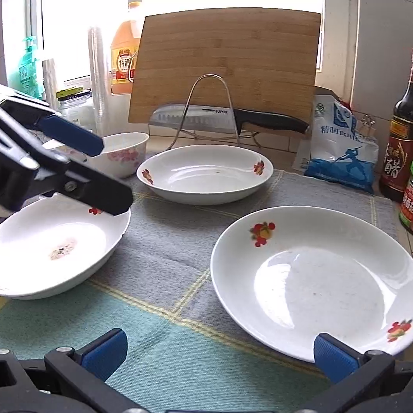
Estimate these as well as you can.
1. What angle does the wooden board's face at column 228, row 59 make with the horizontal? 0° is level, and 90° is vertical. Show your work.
Normal (right, down, forward): x=-0.37, y=0.16, z=-0.92
Up: x=-0.02, y=-0.87, z=-0.49
Result: 72°
